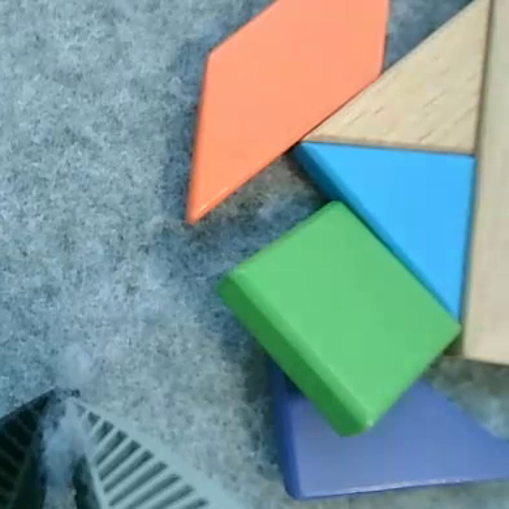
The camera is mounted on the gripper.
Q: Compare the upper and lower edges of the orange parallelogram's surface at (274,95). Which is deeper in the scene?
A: the upper edge
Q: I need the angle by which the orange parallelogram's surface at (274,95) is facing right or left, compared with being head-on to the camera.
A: 16 degrees right
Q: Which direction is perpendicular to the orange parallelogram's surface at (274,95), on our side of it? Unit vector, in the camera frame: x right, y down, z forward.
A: (0.25, -0.15, -0.96)
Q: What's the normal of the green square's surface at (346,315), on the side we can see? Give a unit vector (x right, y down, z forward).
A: (0.46, -0.42, -0.78)
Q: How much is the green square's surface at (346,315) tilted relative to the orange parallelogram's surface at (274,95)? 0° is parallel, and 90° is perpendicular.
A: 22 degrees
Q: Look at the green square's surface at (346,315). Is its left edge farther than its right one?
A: no
